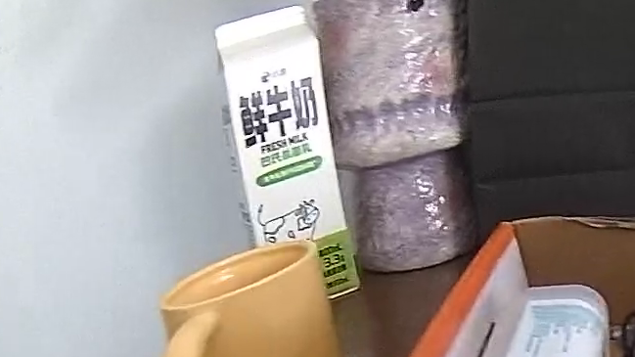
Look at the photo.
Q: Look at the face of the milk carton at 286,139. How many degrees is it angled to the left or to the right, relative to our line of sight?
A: 10 degrees right
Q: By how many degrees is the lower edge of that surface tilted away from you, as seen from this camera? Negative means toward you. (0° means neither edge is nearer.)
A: 0
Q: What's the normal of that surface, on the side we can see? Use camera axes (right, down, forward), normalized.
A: (0.23, 0.04, -0.97)
